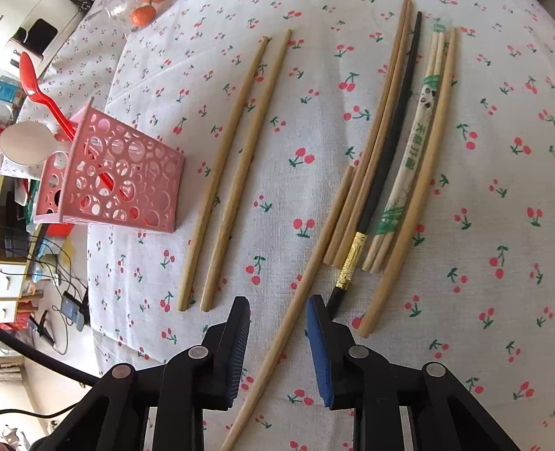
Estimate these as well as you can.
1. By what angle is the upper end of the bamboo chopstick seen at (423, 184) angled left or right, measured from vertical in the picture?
Right by 17°.
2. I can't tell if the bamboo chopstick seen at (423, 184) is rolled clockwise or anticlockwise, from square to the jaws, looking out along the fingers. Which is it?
Clockwise.
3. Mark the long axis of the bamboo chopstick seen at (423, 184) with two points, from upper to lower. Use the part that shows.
(451, 25) and (359, 335)
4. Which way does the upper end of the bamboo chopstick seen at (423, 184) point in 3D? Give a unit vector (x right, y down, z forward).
[0.39, -0.92, -0.02]
